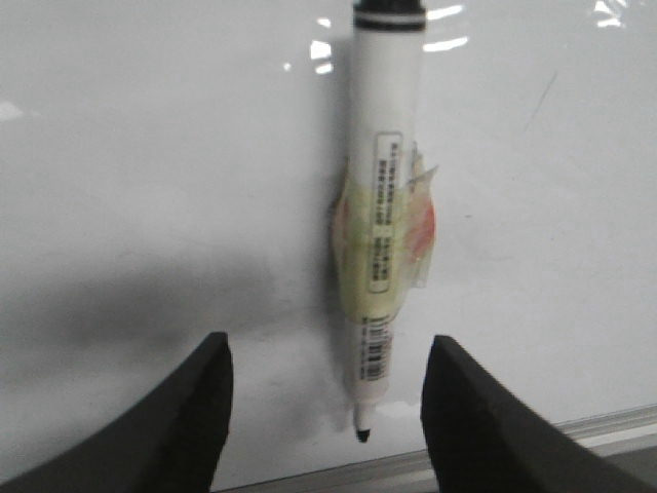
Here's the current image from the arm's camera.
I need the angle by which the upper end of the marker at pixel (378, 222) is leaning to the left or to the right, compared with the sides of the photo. 4 degrees right
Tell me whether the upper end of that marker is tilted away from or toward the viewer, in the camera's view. toward
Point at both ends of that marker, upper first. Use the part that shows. (396, 0) and (362, 441)
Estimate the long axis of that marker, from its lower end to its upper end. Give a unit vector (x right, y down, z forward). x=0.03, y=-0.89, z=-0.46
